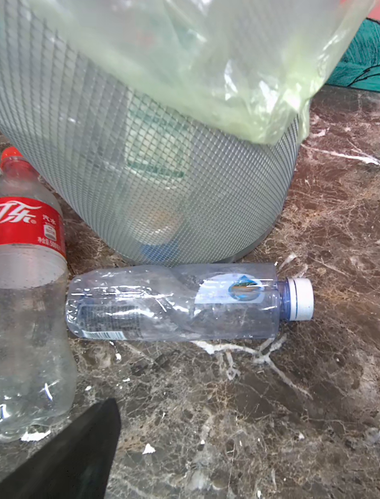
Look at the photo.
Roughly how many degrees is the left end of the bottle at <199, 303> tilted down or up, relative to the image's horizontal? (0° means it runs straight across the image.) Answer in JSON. {"direction": "down", "degrees": 1}
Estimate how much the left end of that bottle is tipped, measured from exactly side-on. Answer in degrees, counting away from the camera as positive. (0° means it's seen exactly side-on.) 9
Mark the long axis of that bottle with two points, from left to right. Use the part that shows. <65, 306> and <313, 300>
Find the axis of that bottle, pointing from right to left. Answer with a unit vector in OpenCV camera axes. (-0.99, 0.02, 0.17)
